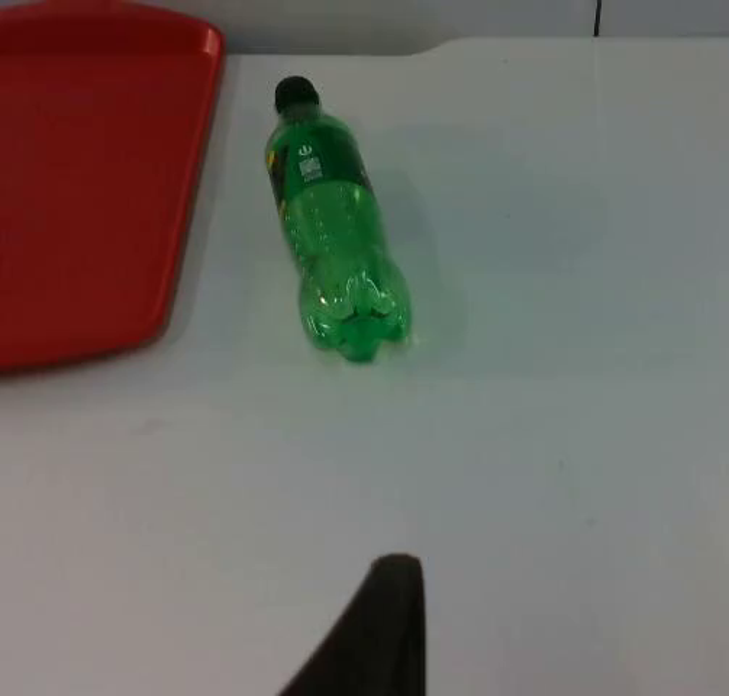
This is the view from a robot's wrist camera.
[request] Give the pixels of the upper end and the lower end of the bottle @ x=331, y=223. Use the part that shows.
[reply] x=286, y=77 and x=373, y=358
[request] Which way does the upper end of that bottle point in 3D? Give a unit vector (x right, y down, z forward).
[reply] x=-0.24, y=-0.80, z=0.55
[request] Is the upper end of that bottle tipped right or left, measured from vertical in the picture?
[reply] Left
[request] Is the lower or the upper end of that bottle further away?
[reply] Upper
